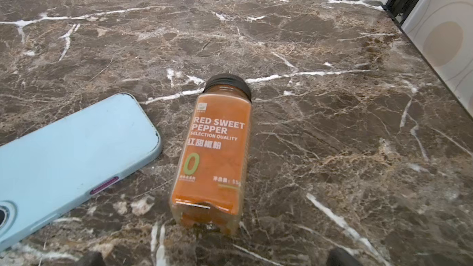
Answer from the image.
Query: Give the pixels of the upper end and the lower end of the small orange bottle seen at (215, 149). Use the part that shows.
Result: (229, 73) and (201, 229)
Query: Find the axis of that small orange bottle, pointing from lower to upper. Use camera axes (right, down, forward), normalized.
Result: (0.11, -0.81, 0.58)
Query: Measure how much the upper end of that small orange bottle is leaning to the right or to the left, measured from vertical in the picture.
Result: 10° right
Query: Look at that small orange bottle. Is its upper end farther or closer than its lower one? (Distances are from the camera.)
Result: farther
